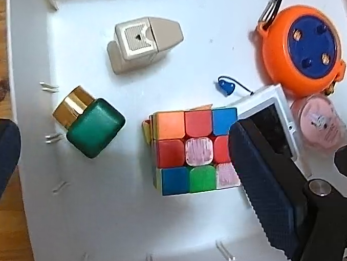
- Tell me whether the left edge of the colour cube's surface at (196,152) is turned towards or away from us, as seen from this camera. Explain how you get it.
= Normal (right, down, forward): (0.19, 0.01, -0.98)
Result: towards
